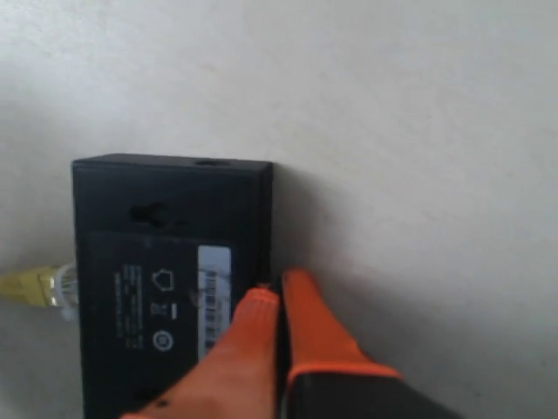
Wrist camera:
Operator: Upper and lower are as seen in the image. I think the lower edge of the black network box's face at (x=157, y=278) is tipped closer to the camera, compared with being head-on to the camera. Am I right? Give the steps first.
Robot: Normal (right, down, forward): (-0.18, 0.22, -0.96)
Result: No
